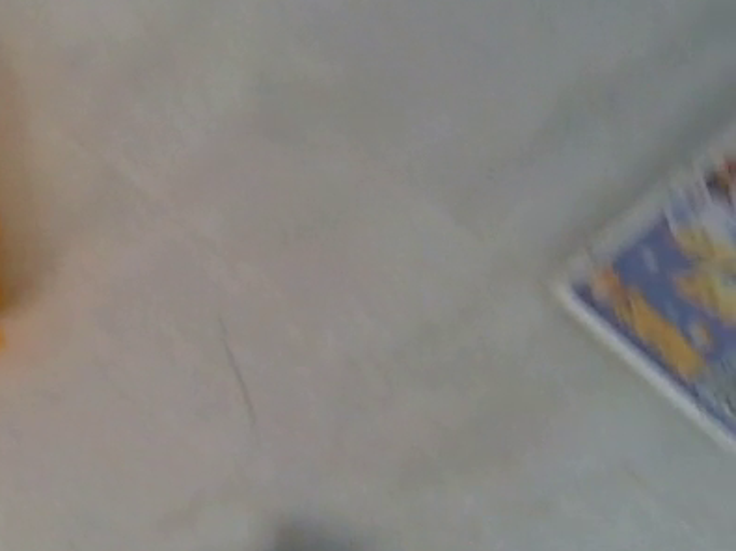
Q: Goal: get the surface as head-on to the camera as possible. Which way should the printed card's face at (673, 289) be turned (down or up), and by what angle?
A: turn it down by 7°
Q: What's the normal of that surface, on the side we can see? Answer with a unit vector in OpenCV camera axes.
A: x=-0.13, y=-0.15, z=-0.98
